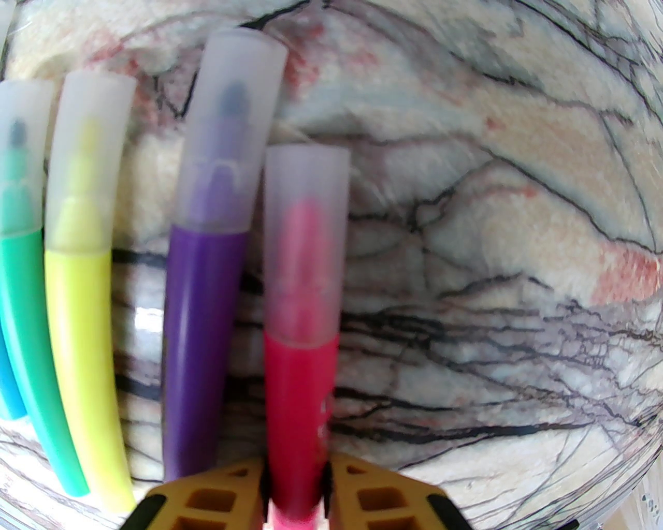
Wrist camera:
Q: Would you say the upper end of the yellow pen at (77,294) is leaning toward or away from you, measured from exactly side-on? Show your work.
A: Ends: upper (99,71); lower (121,512)
Axis, lower to upper (right, down, forward): (0.17, -0.96, -0.21)
Result: Toward me.
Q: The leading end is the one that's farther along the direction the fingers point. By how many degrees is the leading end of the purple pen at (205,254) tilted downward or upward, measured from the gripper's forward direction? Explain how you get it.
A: Ends: upper (250,29); lower (190,483)
Axis, lower to upper (right, down, forward): (0.20, -0.97, -0.16)
Fingers: (-0.08, -0.45, 0.89)
Result: Upward by 74°.
